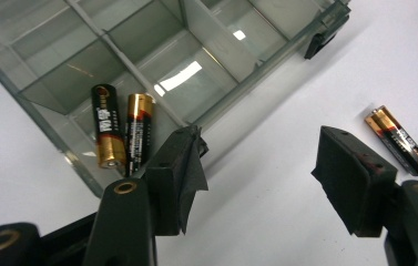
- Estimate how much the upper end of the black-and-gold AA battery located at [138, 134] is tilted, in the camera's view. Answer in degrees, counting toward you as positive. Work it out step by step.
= Ends: upper [141, 94]; lower [135, 175]
Axis, lower to upper (right, down, forward): x=0.01, y=-0.98, z=0.21
Result: -11
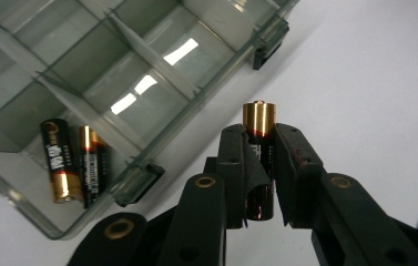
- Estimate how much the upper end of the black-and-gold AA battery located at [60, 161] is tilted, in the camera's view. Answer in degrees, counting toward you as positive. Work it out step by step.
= Ends: upper [52, 119]; lower [69, 202]
Axis, lower to upper (right, down, forward): x=-0.33, y=-0.90, z=0.27
Result: -18
